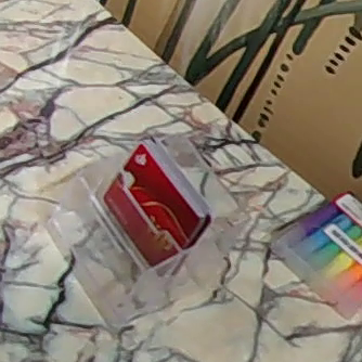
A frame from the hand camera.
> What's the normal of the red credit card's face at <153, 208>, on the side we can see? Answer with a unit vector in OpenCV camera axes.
x=-0.52, y=-0.17, z=-0.84
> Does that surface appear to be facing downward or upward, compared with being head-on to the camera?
upward
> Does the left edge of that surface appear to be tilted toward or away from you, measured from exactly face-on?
away from me
